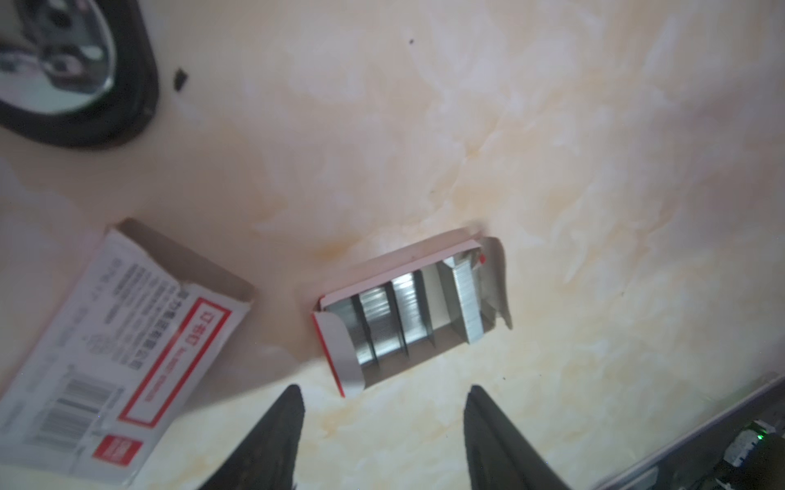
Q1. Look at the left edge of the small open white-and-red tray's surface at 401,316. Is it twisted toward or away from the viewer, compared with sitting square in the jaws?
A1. Toward the viewer

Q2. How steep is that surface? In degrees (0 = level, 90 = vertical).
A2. 0°

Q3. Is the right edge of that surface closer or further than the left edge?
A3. Further

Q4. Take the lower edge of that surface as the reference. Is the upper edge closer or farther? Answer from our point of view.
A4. Closer

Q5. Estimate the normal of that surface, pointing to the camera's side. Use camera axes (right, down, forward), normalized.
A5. (0.34, 0.28, -0.90)

